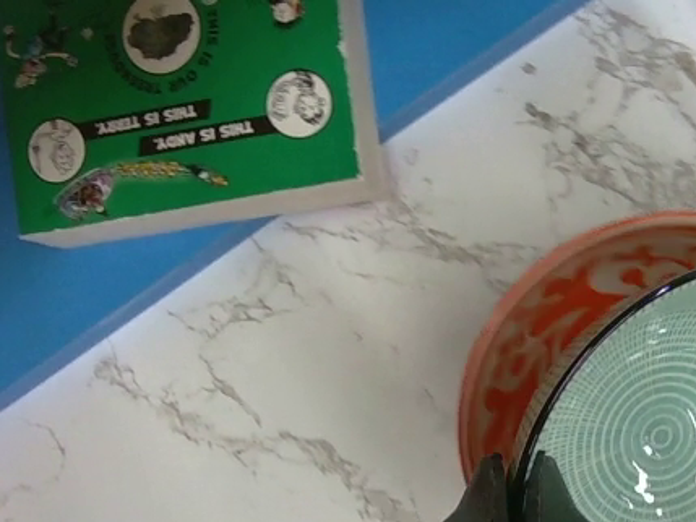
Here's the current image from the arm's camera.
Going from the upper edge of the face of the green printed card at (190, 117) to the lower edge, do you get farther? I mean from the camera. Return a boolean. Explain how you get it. Normal (right, down, forward): (-0.38, -0.15, -0.91)
Result: false
